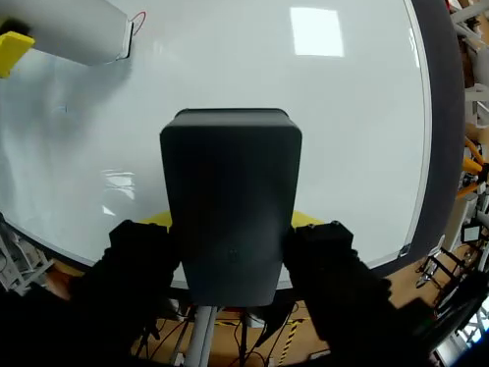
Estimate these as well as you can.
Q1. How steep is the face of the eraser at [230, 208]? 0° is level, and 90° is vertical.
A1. 9 degrees

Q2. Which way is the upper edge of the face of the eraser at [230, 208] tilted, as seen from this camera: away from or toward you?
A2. toward

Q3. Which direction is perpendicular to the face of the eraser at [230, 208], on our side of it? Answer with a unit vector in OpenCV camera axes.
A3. (0.08, 0.47, -0.88)

